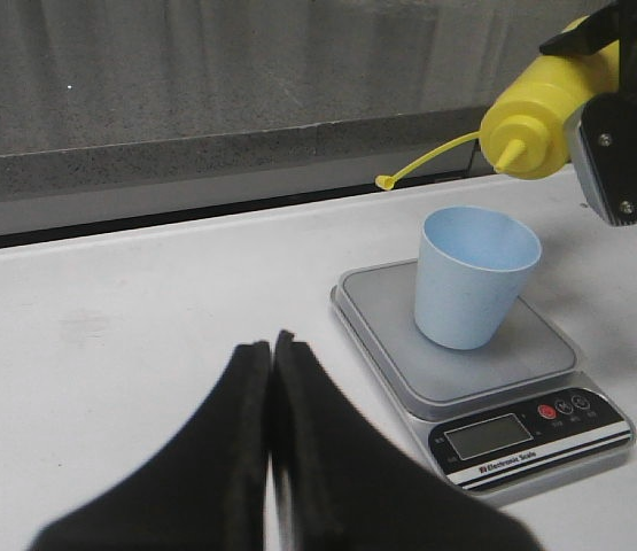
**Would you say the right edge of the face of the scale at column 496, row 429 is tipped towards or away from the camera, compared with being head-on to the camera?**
away

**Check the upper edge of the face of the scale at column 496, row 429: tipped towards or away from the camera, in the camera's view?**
away

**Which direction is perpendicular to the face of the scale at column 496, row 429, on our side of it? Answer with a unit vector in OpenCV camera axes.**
(0.14, -0.71, -0.69)

